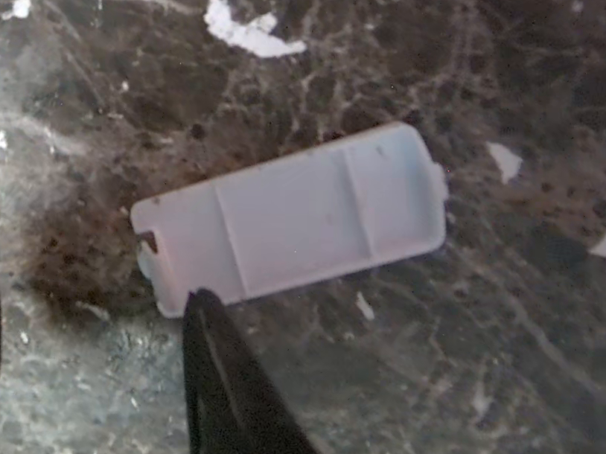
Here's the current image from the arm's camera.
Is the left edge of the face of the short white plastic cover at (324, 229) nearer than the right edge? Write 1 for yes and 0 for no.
1
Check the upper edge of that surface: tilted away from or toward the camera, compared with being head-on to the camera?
toward
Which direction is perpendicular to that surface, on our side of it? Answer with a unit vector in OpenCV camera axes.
x=0.37, y=0.46, z=-0.81
